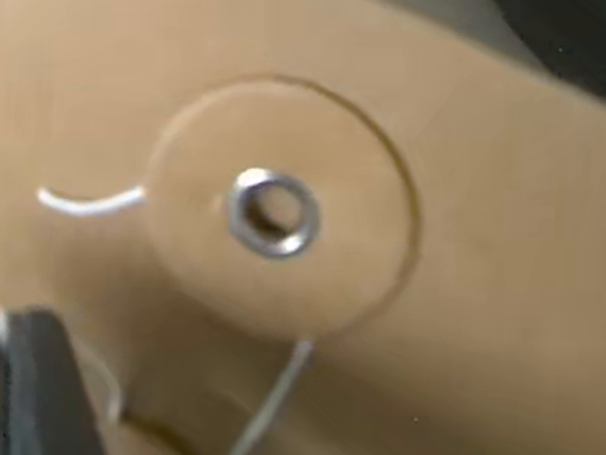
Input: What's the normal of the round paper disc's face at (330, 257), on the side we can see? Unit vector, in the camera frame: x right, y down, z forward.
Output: (-0.02, 0.54, -0.84)
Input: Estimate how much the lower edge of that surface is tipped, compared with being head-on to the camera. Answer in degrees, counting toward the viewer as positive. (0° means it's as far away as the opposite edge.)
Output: -34
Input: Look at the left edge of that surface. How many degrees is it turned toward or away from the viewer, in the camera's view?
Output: 0 degrees.
